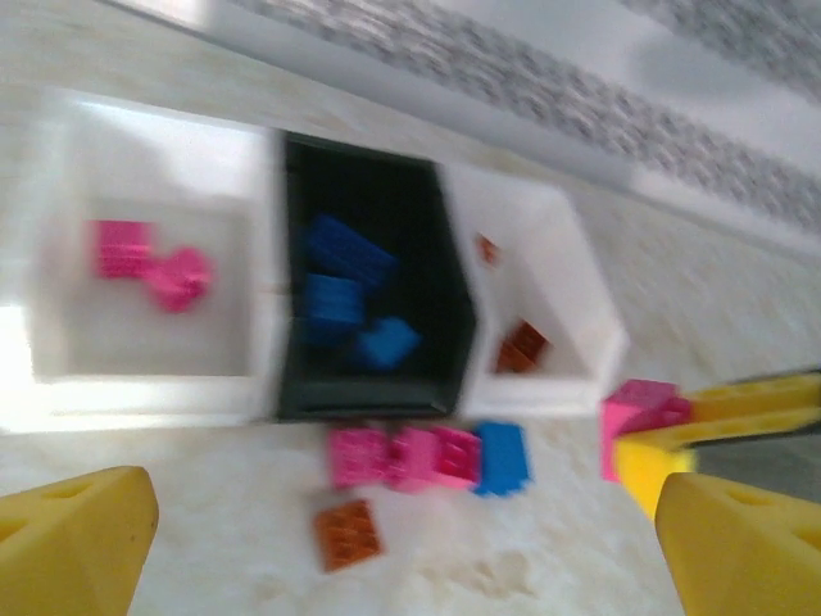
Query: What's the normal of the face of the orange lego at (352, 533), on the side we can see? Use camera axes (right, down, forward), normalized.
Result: [0.39, -0.47, -0.79]
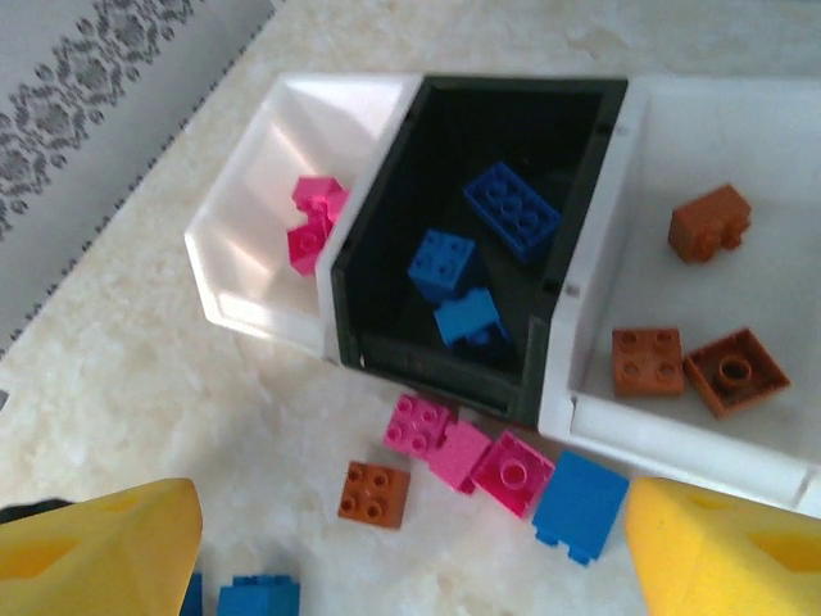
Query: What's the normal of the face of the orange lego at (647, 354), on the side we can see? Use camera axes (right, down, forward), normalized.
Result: [-0.36, -0.39, -0.85]
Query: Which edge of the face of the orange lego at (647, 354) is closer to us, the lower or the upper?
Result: lower
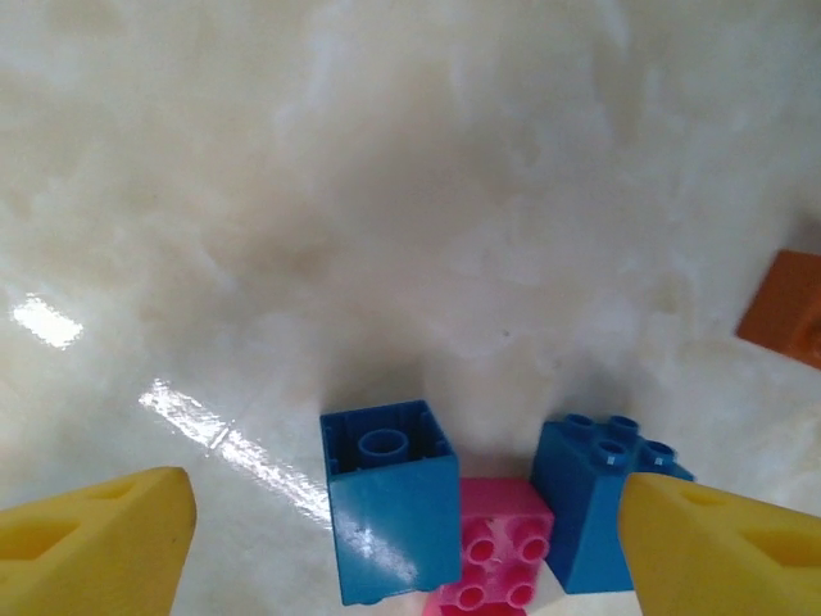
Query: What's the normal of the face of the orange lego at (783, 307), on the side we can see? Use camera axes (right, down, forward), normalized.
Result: [-0.91, -0.31, -0.28]
